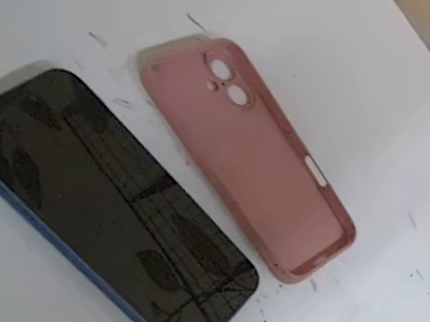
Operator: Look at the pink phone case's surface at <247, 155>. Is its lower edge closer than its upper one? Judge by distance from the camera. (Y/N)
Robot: Y
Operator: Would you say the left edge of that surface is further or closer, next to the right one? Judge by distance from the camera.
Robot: Closer
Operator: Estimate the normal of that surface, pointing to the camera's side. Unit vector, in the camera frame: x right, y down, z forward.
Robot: [0.49, -0.47, -0.73]
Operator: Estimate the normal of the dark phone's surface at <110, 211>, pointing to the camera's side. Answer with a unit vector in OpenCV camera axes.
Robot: [0.48, -0.45, -0.75]
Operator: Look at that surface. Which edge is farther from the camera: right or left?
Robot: Right
